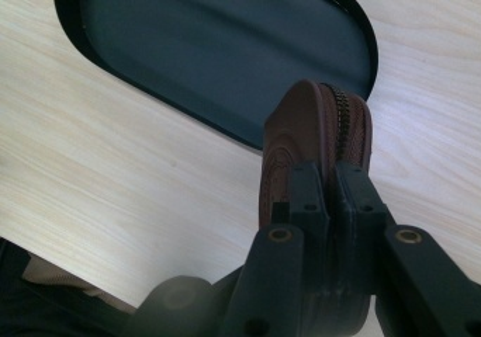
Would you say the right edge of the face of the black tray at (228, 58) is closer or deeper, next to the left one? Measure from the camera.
closer
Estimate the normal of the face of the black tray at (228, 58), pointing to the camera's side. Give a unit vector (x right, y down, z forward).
x=-0.27, y=0.08, z=-0.96
